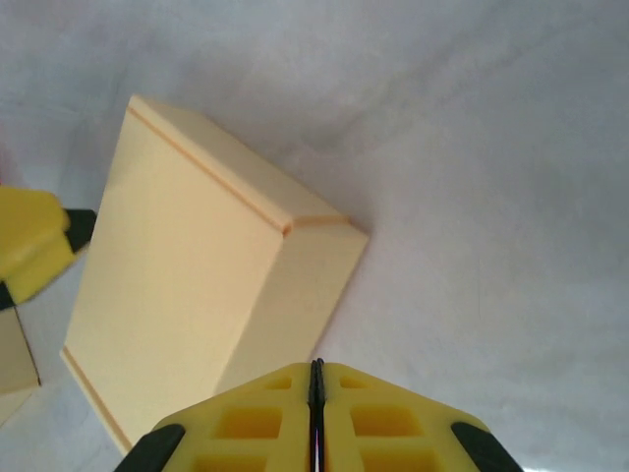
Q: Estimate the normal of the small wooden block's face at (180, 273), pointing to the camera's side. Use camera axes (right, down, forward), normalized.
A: [-0.55, 0.06, -0.83]
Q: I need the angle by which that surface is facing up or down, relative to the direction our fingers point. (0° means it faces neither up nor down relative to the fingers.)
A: 22° up
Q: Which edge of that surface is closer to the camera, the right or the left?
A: Right
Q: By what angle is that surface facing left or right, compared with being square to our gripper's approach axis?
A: 36° left
